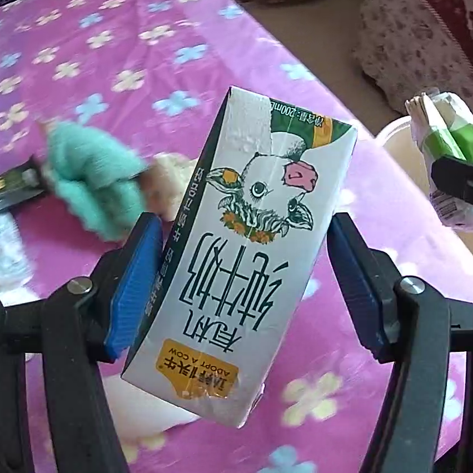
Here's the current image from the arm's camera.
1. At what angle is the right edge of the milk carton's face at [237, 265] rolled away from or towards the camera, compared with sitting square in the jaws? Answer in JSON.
{"direction": "towards", "degrees": 7}
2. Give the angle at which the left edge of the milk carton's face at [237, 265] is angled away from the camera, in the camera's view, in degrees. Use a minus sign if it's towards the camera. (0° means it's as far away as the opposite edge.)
7
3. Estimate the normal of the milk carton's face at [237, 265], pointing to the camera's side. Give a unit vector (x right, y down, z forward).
(-0.12, 0.02, -0.99)
